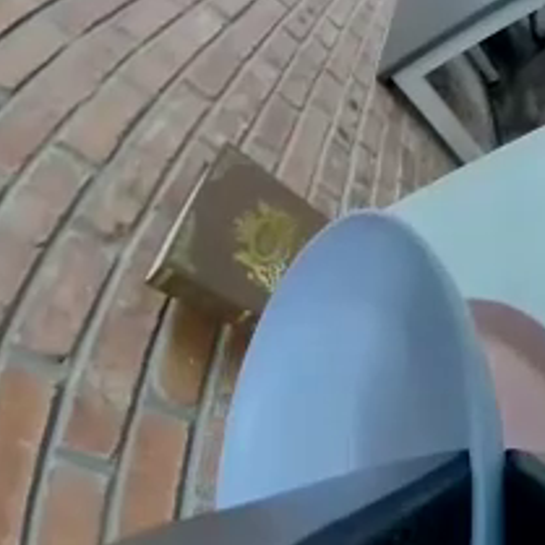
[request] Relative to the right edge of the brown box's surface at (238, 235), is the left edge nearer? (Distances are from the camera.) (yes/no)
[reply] yes
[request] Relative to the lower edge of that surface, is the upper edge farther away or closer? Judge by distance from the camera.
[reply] farther away
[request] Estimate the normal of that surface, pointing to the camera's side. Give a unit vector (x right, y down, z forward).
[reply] (0.55, -0.32, -0.77)
